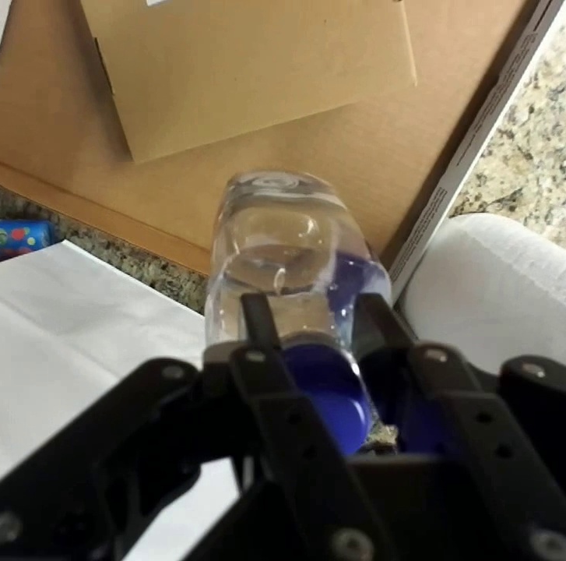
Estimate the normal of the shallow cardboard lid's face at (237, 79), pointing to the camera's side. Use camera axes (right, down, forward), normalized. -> (-0.12, 0.37, -0.92)
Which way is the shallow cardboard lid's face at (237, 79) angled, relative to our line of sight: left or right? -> Left
